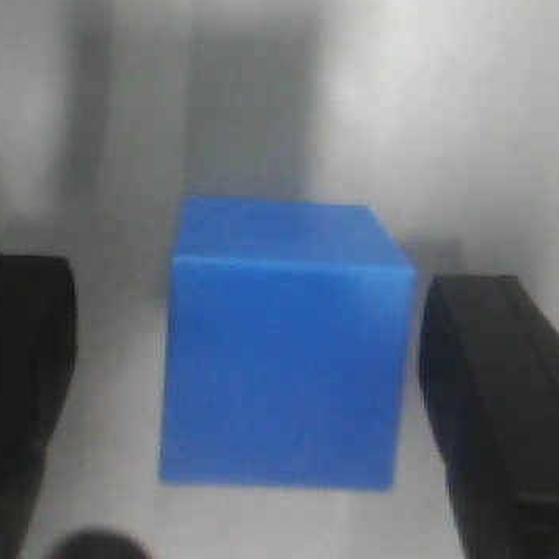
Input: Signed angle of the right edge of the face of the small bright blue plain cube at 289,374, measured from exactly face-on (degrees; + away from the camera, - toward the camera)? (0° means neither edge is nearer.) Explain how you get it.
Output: Normal (right, down, forward): [0.08, 0.30, -0.95]
Result: 5
